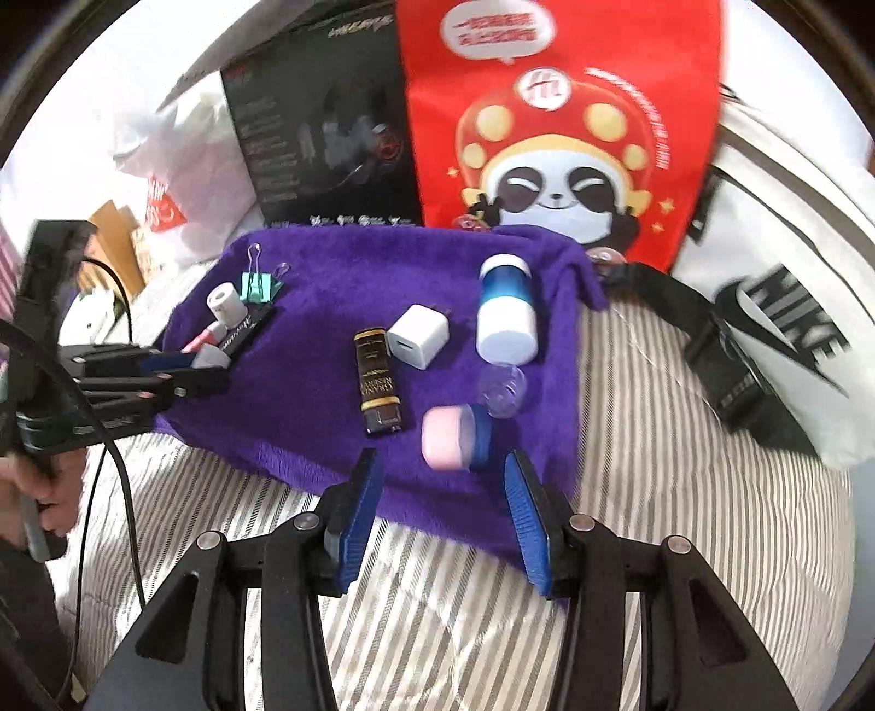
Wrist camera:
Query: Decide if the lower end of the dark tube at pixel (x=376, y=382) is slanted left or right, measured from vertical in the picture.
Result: right
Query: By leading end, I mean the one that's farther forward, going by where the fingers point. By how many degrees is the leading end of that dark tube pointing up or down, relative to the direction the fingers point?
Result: up by 39°
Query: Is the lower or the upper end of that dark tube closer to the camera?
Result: lower
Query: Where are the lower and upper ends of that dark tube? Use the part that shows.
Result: (x=386, y=434) and (x=367, y=329)
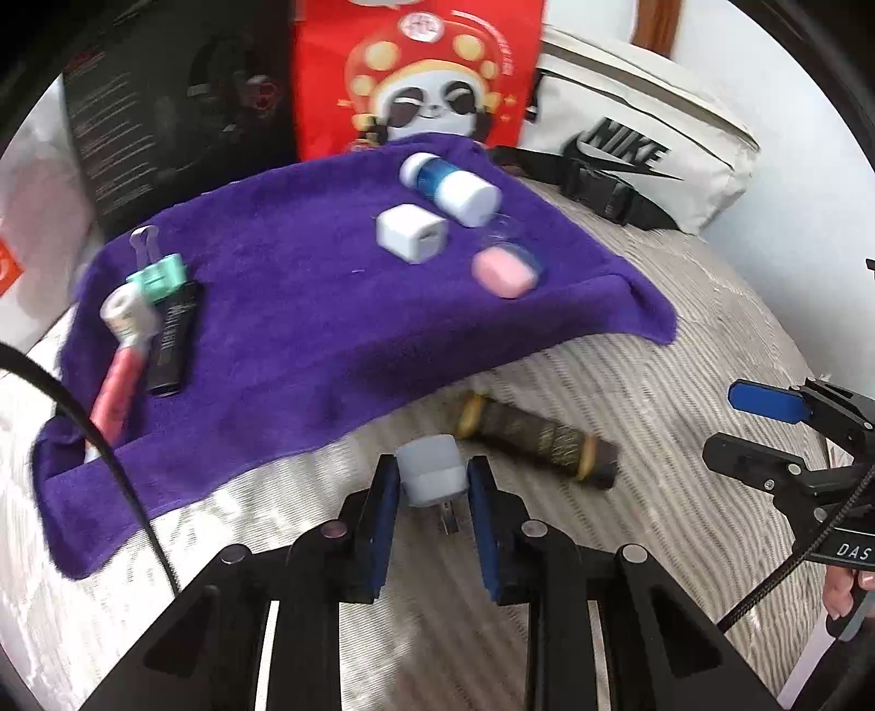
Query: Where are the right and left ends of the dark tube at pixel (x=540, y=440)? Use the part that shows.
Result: (x=619, y=471) and (x=460, y=408)
